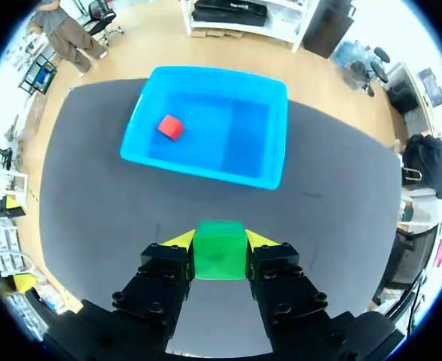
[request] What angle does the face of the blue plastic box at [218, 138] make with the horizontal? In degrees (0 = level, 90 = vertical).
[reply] 1 degree
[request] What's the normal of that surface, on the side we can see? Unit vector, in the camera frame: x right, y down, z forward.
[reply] x=-0.01, y=-0.07, z=-1.00
